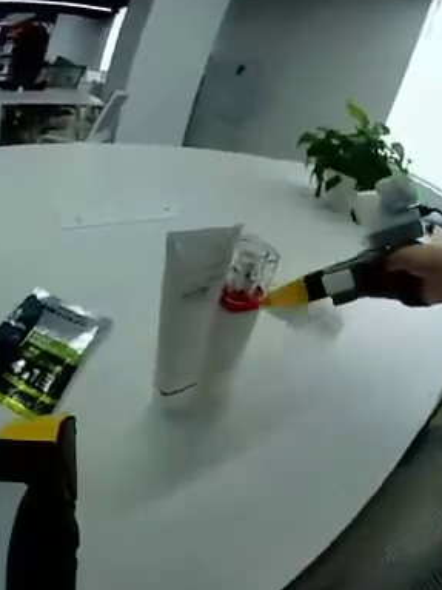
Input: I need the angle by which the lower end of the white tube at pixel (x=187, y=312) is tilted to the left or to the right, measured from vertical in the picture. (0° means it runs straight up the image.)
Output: 10° left
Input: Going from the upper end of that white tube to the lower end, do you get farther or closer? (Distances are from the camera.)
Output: farther
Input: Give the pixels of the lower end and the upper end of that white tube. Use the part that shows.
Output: (x=173, y=406) and (x=206, y=217)
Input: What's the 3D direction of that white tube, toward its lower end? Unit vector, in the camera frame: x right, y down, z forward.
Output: (-0.20, 0.81, 0.55)
